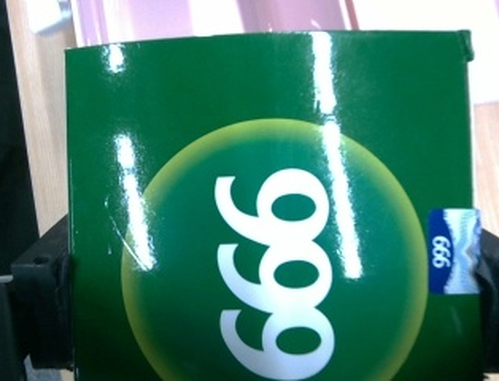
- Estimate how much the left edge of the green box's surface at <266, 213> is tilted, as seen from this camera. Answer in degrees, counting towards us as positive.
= 6
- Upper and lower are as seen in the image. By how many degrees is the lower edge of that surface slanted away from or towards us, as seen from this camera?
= 4° away from us
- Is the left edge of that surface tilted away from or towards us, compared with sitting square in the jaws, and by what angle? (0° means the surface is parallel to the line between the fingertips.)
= 2° away from us
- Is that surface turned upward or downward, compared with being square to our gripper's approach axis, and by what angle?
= 18° upward
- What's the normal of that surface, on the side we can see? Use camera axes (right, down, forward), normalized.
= [0.05, 0.00, -1.00]
